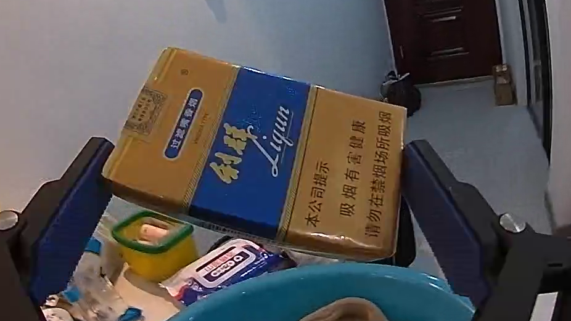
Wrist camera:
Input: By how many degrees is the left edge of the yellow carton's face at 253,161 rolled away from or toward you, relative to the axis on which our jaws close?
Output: Toward by 3 deg
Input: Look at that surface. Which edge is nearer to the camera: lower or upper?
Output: Lower
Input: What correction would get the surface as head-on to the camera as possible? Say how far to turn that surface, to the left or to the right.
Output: Turn it left by 4 deg
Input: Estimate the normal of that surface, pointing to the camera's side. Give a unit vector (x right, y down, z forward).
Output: (0.13, -0.41, -0.90)
